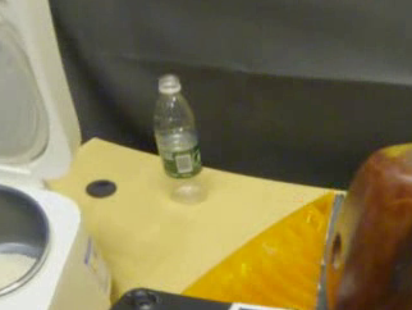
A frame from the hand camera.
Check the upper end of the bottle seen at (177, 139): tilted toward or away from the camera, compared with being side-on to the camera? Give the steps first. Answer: Ends: upper (167, 74); lower (192, 202)
Axis, lower to upper (right, down, forward): [-0.13, -0.90, -0.41]
Result: Toward the camera
